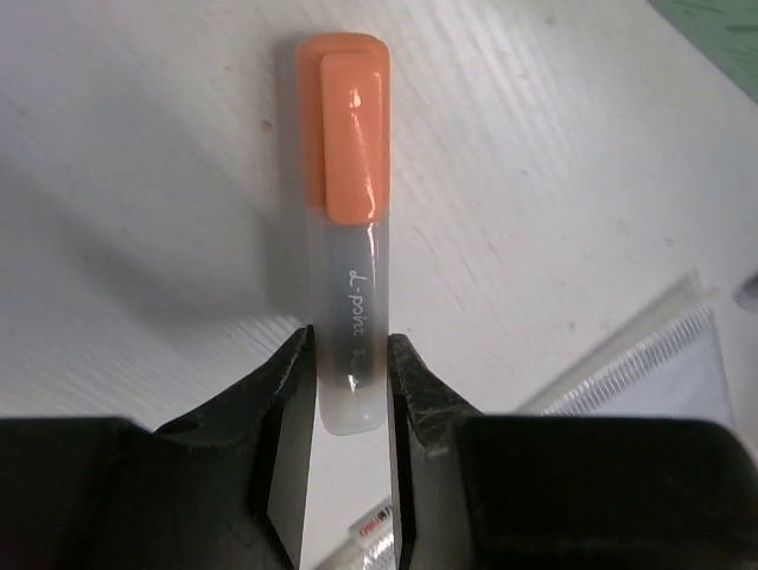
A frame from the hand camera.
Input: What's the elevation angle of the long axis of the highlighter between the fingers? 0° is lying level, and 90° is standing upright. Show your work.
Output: Ends: upper (342, 33); lower (351, 433)
Axis, lower to upper (right, down, forward): (0.01, -0.89, -0.45)
Up: (0.33, 0.42, -0.84)
Result: 0 degrees.
